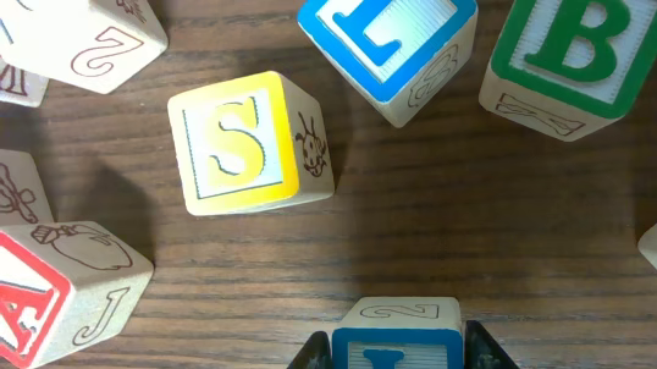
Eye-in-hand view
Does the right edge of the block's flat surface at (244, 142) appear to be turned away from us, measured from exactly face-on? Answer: Nope
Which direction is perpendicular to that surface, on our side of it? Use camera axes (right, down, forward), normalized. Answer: [-0.29, -0.02, -0.96]
